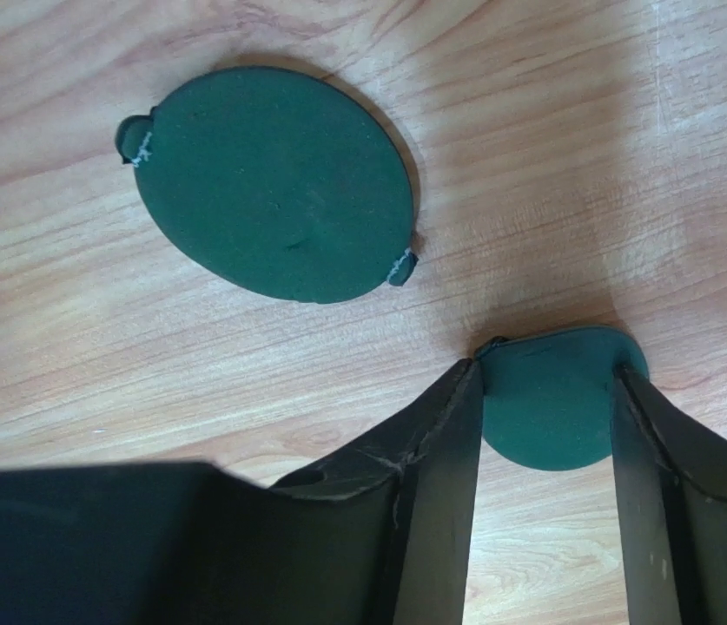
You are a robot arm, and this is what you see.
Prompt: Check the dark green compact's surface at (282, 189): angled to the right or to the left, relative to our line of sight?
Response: left

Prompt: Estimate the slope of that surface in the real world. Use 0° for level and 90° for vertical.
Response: 3 degrees

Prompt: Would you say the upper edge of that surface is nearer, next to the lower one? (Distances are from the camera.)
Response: yes

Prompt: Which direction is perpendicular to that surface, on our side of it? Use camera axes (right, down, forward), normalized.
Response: [-0.20, 0.56, -0.81]

